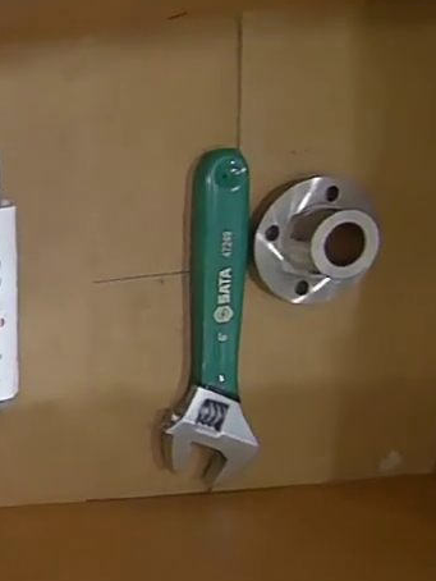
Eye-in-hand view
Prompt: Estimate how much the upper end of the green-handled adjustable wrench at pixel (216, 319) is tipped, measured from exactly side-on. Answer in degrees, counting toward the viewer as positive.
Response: 12

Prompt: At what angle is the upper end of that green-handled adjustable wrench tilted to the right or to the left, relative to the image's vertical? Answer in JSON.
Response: {"direction": "right", "degrees": 1}

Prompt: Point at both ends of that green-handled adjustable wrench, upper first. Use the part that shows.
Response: (216, 149) and (209, 485)

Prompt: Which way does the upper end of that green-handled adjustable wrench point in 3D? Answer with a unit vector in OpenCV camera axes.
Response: [-0.01, -0.99, -0.17]

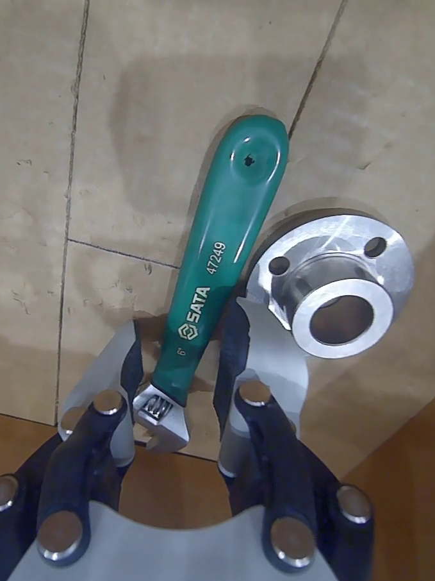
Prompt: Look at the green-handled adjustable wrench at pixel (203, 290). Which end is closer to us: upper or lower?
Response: Upper

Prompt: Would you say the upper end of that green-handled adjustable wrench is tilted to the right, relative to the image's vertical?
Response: Yes

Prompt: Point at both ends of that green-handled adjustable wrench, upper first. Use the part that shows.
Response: (267, 115) and (145, 446)

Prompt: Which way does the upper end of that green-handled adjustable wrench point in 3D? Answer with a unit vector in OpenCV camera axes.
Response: [0.33, -0.84, -0.43]

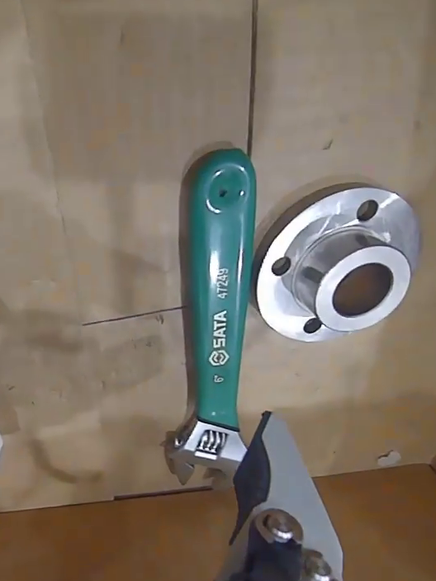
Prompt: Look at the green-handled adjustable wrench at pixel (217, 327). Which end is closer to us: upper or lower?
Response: Upper

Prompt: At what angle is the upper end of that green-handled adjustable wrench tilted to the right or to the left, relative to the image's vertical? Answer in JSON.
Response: {"direction": "right", "degrees": 3}

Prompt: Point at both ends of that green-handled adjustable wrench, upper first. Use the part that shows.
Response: (225, 149) and (207, 486)

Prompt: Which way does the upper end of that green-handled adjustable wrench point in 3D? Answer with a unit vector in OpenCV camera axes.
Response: [0.01, -0.92, -0.40]

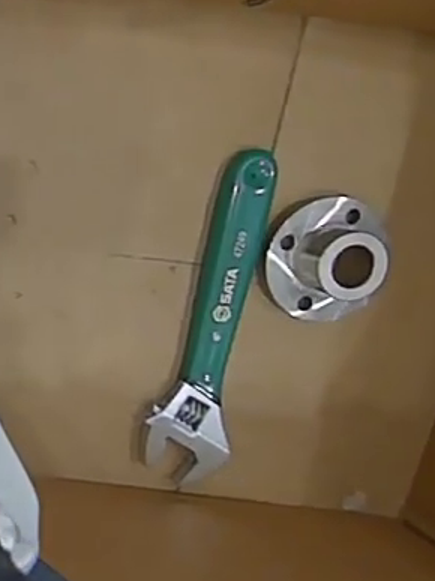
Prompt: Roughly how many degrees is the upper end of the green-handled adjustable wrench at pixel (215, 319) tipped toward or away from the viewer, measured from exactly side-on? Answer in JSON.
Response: {"direction": "toward", "degrees": 7}

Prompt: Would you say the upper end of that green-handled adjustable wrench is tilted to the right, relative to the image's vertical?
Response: Yes

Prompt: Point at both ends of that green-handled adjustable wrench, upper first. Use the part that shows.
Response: (254, 148) and (174, 484)

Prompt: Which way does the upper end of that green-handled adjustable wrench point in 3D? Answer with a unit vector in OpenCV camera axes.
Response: [0.20, -0.98, -0.08]

